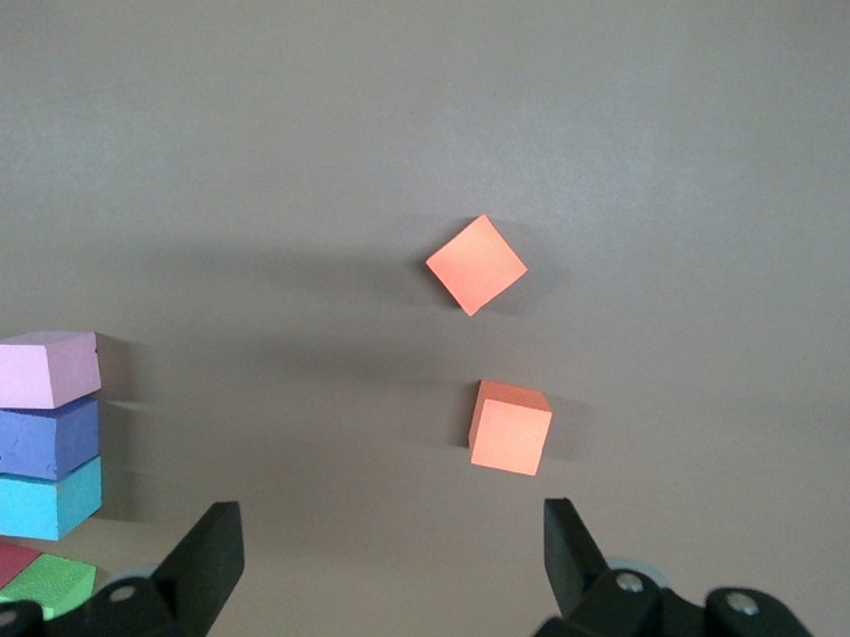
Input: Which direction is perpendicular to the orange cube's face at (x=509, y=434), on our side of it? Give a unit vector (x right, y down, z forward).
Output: x=-0.06, y=0.17, z=-0.98
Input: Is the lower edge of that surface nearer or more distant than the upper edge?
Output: More distant
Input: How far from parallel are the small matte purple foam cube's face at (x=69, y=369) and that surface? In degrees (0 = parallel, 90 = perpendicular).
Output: 89°
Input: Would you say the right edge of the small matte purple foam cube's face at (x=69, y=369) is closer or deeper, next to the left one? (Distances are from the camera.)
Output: Deeper
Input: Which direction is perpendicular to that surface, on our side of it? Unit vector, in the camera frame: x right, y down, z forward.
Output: x=1.00, y=0.03, z=-0.05
